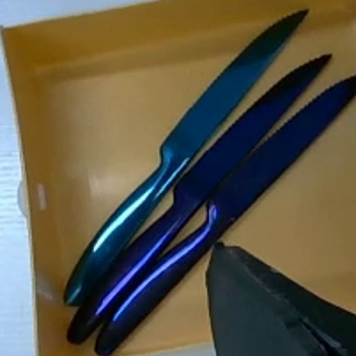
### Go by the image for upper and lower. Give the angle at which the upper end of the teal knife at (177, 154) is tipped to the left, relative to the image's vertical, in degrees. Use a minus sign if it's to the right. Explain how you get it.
Ends: upper (295, 2); lower (64, 299)
Result: -38

